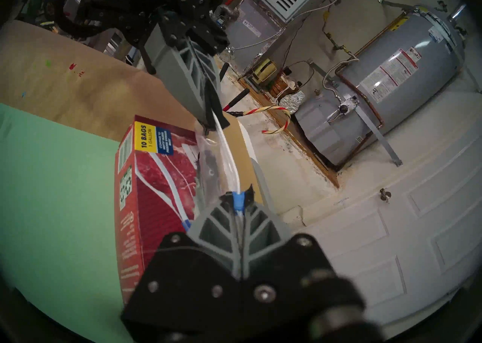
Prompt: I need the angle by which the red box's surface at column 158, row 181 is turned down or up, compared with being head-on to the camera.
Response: up by 24 deg

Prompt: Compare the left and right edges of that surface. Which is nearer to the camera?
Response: the left edge

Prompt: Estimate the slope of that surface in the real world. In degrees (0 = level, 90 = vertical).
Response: 7 deg

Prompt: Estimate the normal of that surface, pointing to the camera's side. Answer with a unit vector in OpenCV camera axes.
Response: [0.61, -0.45, -0.65]

